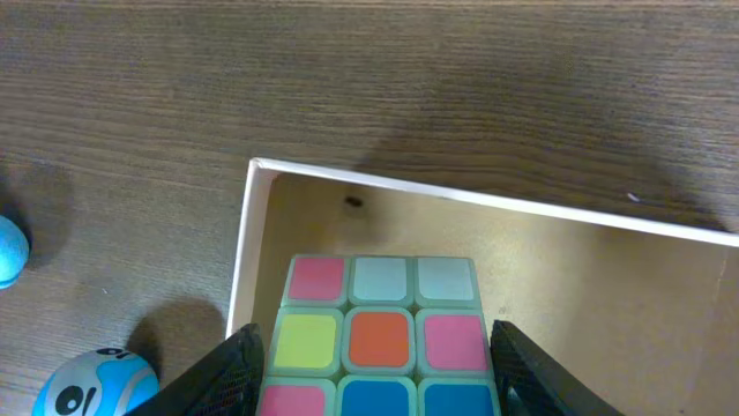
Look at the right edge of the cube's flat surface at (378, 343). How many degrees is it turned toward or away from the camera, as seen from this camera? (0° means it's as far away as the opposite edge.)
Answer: 3 deg toward the camera.
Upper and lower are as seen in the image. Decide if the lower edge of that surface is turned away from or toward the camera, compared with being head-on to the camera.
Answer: Toward the camera.
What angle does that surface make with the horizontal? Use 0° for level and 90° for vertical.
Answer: 46 deg.
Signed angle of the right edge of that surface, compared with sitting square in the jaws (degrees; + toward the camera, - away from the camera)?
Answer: 4
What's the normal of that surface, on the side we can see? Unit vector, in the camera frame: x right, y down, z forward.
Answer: x=-0.06, y=-0.68, z=-0.73
